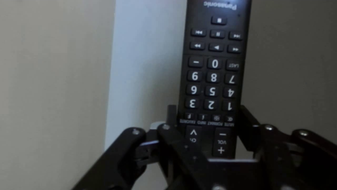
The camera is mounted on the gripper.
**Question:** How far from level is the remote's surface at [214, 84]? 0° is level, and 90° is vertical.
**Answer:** 5°

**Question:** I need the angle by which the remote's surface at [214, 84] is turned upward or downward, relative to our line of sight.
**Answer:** up by 5°

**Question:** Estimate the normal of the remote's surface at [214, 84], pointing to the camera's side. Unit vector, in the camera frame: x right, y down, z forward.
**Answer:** (-0.02, -0.03, -1.00)

